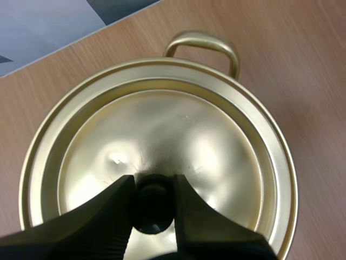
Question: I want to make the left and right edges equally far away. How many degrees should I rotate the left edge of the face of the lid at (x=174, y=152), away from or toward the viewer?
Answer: Turn it toward the viewer by 2°

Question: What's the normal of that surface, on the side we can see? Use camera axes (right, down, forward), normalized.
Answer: x=-0.04, y=0.00, z=-1.00

